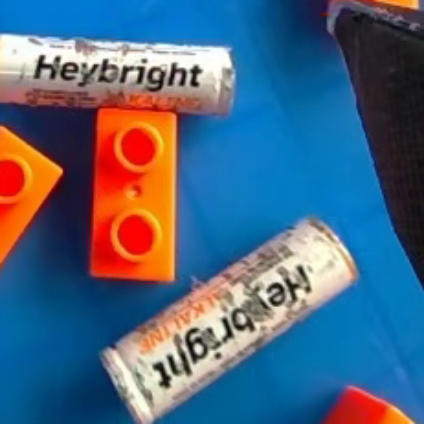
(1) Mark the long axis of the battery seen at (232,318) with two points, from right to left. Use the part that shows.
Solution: (342,244) and (119,392)
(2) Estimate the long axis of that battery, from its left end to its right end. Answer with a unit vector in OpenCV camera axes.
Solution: x=0.82, y=-0.52, z=0.22
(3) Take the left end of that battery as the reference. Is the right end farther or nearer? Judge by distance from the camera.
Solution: farther
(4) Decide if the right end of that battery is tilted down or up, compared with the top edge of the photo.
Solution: up
